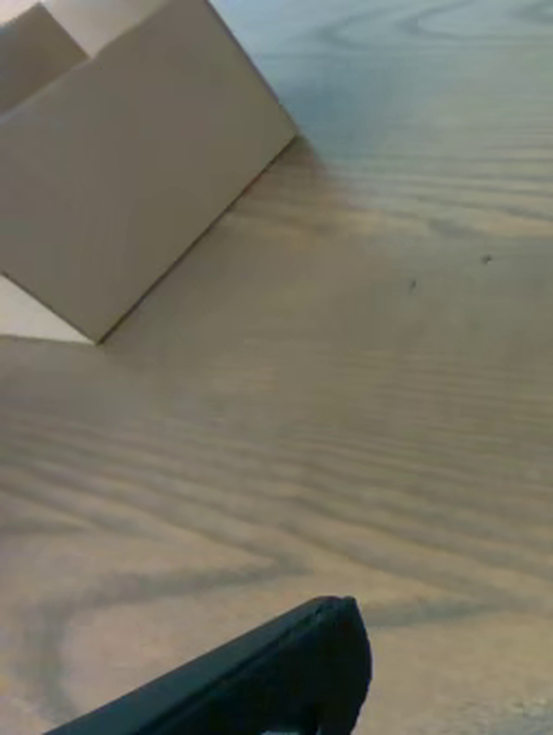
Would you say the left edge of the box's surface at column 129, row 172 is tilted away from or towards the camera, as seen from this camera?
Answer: Towards the camera
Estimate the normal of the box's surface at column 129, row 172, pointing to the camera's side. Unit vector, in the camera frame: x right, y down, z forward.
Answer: x=0.70, y=0.13, z=-0.71
